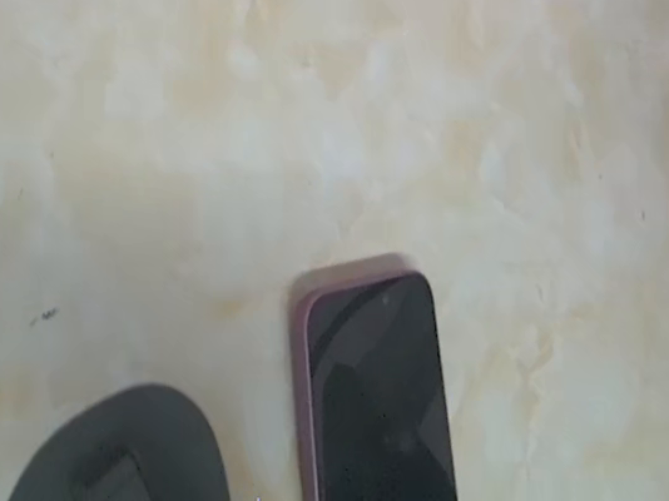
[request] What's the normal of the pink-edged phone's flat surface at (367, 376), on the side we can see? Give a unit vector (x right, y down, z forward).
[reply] x=0.60, y=0.02, z=-0.80
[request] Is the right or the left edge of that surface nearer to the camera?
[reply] The left edge.
